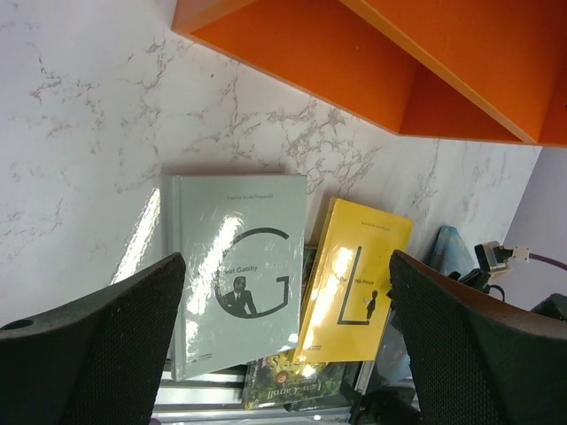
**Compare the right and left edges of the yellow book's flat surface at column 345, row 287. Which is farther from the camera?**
the right edge

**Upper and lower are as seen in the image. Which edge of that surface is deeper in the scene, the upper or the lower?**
the lower edge

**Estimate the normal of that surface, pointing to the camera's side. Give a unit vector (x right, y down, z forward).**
(0.48, 0.17, -0.86)

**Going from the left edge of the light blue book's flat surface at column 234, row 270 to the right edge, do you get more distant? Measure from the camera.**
yep

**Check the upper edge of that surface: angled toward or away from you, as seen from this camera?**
toward me

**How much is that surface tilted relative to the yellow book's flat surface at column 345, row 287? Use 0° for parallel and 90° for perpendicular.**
2°

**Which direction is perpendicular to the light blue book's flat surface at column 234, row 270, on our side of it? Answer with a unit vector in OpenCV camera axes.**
(0.49, 0.20, -0.85)

